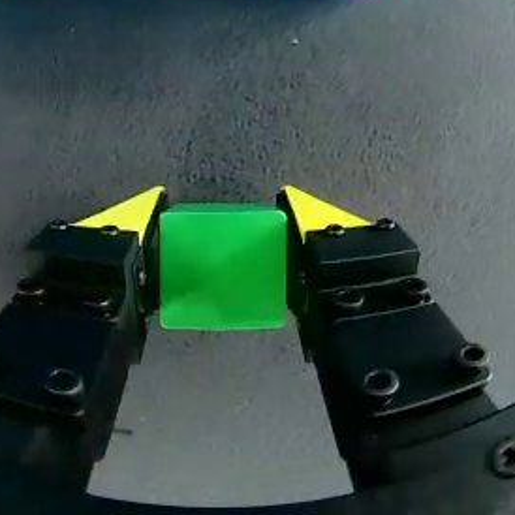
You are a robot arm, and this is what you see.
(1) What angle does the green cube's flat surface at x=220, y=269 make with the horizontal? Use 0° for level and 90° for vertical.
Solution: 3 degrees.
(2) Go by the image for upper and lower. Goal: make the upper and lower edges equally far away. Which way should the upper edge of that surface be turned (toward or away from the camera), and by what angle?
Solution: Turn it 11 degrees away from the camera.
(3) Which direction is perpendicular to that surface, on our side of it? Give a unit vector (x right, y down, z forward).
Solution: [0.08, 0.16, -0.98]
